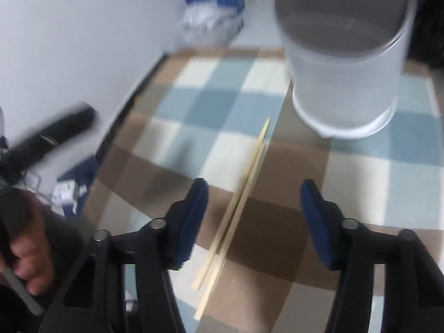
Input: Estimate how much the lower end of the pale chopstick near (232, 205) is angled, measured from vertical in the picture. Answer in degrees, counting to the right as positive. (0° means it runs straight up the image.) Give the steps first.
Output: Ends: lower (195, 289); upper (269, 118)
Result: -24
